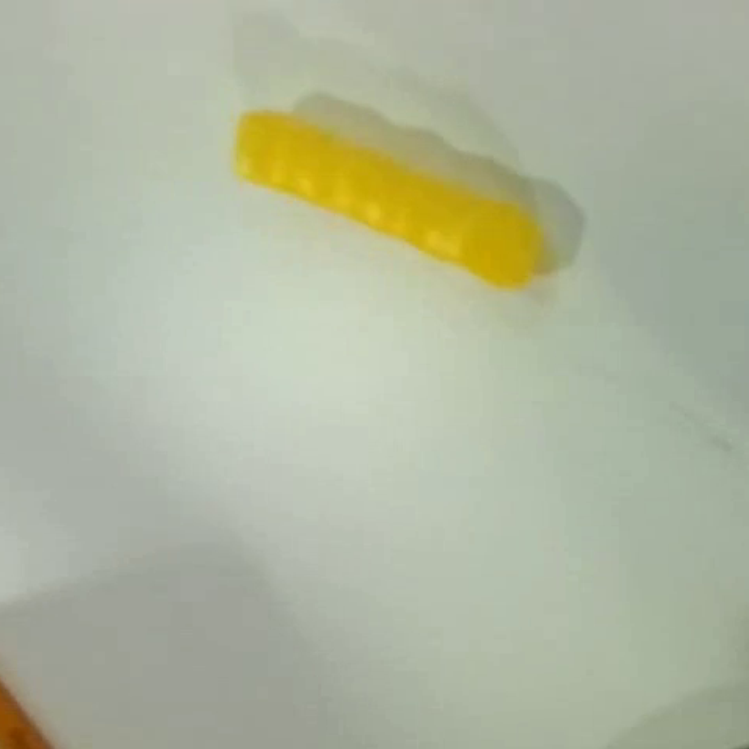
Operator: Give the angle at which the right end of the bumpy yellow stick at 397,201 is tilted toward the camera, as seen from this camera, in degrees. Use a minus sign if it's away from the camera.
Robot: 25
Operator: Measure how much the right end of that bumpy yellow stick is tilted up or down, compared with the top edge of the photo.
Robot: 23 deg down.
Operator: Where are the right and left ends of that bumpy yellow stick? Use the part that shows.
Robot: 541,263 and 237,132
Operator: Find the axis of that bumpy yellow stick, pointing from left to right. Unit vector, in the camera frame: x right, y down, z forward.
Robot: [0.85, 0.36, -0.38]
